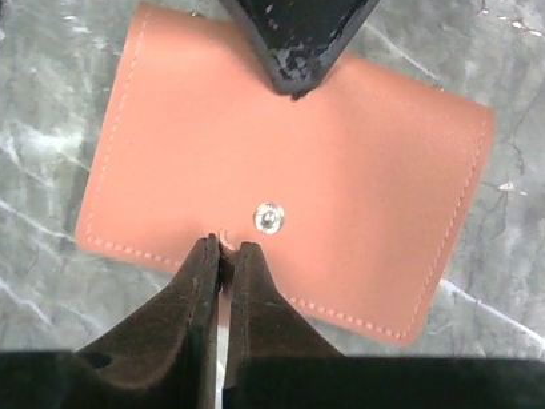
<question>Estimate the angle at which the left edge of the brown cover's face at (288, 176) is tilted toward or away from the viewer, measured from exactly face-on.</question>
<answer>Toward by 2 deg.</answer>
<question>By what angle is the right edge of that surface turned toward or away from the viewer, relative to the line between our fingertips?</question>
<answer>Toward by 1 deg.</answer>
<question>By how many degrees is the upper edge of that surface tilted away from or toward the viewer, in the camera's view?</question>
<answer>Toward by 9 deg.</answer>
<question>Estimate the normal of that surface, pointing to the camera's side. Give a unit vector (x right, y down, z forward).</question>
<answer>[0.00, 0.21, -0.98]</answer>
